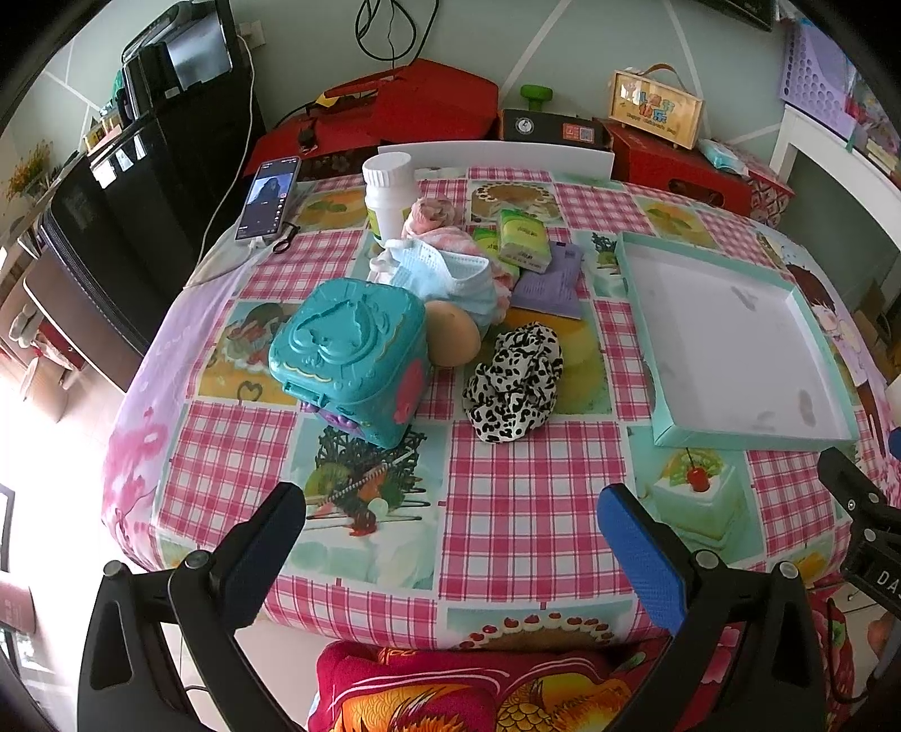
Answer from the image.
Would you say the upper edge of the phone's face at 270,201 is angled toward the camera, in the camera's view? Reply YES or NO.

NO

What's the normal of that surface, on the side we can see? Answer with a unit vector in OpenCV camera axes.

(0.06, -0.22, -0.97)

